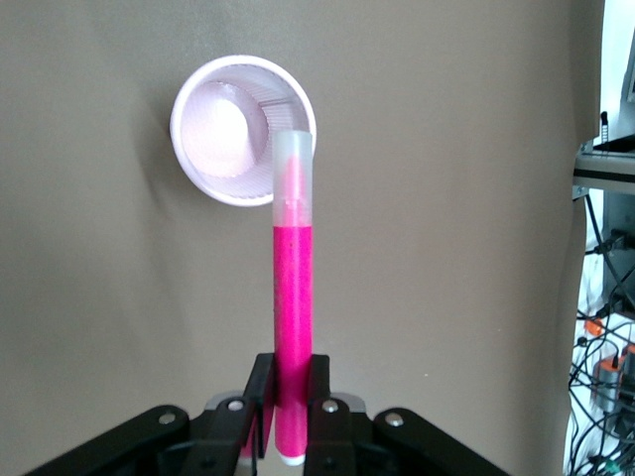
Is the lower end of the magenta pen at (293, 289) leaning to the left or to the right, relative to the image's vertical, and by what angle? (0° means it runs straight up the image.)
0 deg
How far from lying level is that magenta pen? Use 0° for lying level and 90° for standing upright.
12 deg
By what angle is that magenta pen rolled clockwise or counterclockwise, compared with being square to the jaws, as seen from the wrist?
1 deg CW
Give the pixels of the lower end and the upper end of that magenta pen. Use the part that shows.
(292, 464) and (294, 131)
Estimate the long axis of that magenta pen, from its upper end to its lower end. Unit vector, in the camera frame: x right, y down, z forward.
x=-0.01, y=1.00, z=0.03
